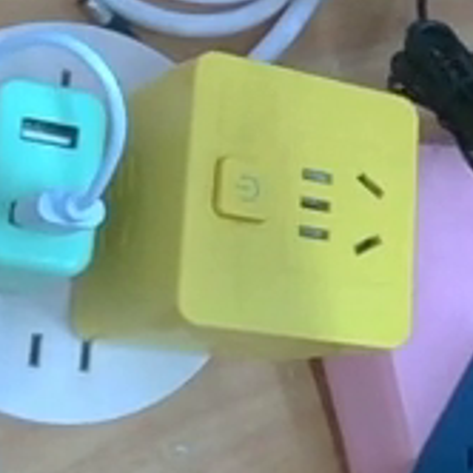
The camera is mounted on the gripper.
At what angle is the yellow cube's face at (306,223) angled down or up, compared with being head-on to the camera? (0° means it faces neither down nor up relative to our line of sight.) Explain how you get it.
Normal (right, down, forward): [0.47, -0.12, -0.88]
Result: up by 8°
